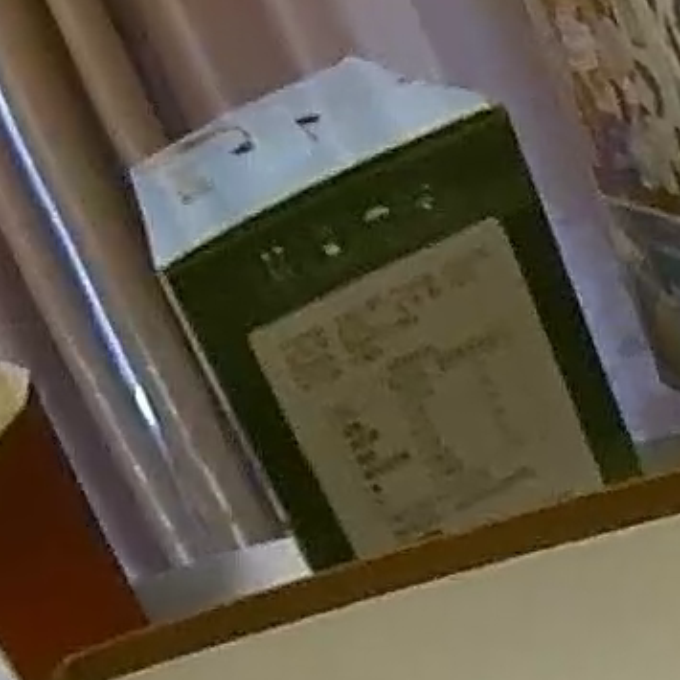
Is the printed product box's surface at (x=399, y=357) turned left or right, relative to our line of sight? right
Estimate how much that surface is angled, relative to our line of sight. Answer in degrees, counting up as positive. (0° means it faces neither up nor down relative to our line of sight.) -16
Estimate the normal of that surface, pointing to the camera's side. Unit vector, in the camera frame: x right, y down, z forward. x=0.16, y=0.25, z=-0.95
